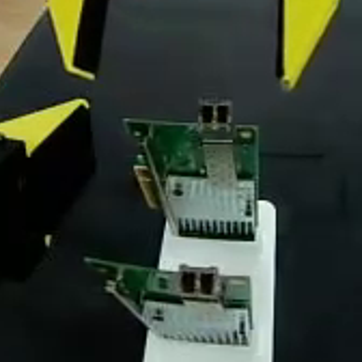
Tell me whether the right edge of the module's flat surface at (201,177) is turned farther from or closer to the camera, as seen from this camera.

Closer.

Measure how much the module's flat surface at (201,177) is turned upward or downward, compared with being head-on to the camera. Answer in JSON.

{"direction": "down", "degrees": 55}

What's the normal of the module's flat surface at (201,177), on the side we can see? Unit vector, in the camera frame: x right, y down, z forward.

[-0.15, 0.81, -0.56]

